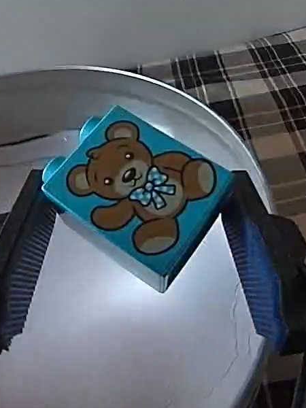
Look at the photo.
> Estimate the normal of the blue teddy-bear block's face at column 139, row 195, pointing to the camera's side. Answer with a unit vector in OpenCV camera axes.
(0.09, -0.25, -0.96)
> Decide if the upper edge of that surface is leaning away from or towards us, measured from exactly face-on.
away from us
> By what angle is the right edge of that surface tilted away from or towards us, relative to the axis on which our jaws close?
3 degrees away from us
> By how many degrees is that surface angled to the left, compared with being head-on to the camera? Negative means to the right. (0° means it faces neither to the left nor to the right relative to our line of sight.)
-4
